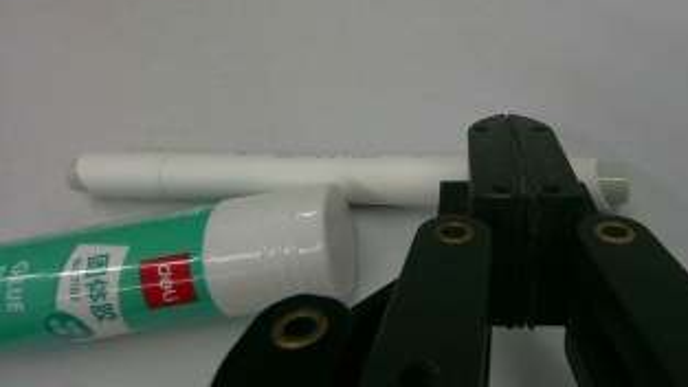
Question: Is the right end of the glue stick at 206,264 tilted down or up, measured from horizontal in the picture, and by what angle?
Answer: 12° up

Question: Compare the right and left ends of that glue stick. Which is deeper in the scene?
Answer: Left

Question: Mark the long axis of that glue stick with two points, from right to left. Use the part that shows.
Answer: 354,233 and 0,308

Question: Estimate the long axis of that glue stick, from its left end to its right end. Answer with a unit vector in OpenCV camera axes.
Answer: [0.96, -0.18, -0.21]

